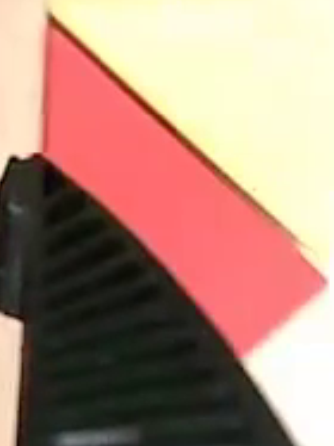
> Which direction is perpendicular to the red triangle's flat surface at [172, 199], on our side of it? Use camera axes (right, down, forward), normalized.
[0.35, 0.46, -0.82]
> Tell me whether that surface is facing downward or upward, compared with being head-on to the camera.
downward
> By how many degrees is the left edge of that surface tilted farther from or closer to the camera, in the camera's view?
closer to the camera by 23 degrees
